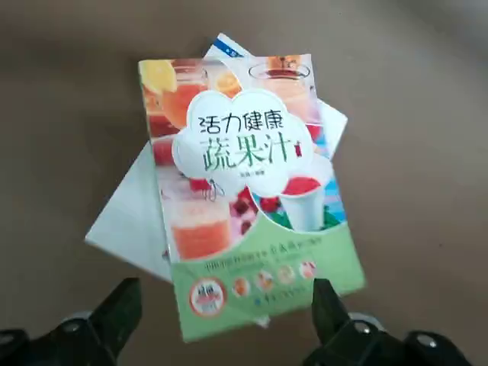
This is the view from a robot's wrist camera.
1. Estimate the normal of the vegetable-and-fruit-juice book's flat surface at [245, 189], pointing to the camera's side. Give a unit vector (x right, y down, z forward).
x=0.27, y=-0.25, z=-0.93
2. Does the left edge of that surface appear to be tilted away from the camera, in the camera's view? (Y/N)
N
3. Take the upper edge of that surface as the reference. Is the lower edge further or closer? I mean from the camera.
closer
